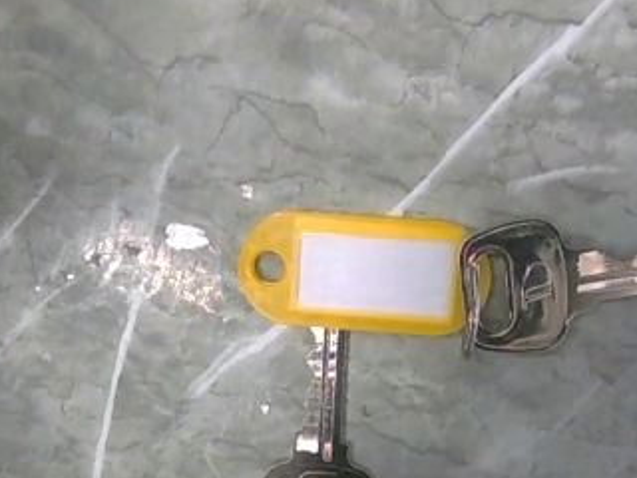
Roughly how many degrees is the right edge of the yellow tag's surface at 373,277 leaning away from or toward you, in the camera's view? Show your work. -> Normal (right, down, forward): (-0.09, 0.07, -0.99)
Result: toward by 1 deg
